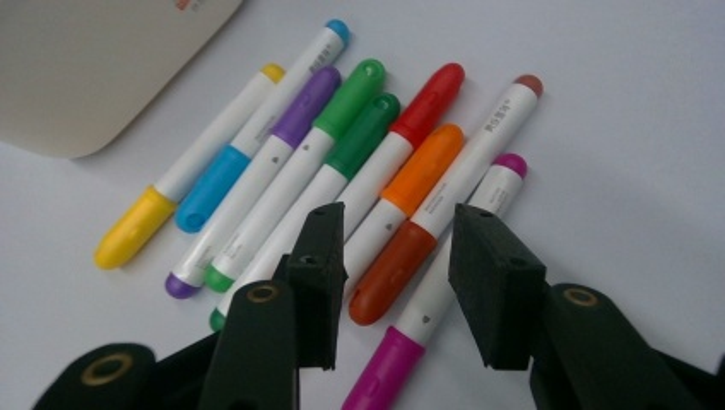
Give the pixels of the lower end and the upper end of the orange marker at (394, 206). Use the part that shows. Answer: (334, 285) and (455, 125)
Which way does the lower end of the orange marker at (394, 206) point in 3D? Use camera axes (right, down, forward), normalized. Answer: [-0.60, 0.79, -0.13]
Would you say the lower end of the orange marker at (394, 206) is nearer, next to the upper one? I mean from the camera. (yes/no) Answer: Yes
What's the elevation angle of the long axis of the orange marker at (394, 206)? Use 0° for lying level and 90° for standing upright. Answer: 0°
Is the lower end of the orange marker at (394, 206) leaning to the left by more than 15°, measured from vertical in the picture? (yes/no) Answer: Yes
